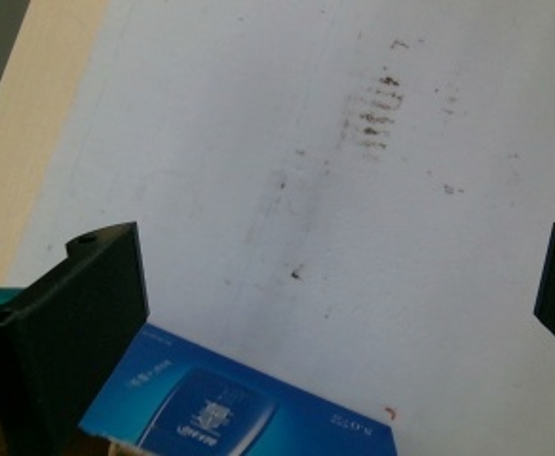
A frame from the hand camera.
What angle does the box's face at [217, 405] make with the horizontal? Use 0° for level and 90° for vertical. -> 89 degrees
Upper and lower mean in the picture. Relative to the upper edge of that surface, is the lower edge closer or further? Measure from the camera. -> Closer
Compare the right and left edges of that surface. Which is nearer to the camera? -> The left edge
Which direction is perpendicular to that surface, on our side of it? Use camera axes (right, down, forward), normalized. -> (0.36, -0.93, -0.02)
